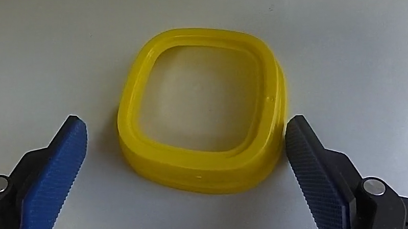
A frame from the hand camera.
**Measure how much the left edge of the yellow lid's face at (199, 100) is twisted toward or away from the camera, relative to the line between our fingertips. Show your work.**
Normal (right, down, forward): (-0.13, -0.38, -0.91)
Line between the fingertips: (1.00, 0.00, 0.06)
Result: away from the camera by 11 deg

